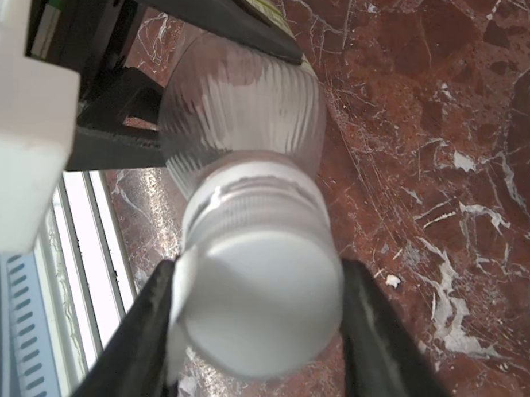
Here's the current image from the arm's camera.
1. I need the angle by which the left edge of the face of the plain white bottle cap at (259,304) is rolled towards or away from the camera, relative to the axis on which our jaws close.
5° towards the camera
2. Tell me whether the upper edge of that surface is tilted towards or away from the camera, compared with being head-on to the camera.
towards the camera
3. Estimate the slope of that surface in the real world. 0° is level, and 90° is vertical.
31°
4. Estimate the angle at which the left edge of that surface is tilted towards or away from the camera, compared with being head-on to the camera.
6° towards the camera
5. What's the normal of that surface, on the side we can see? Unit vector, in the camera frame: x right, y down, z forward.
(0.10, 0.42, -0.90)
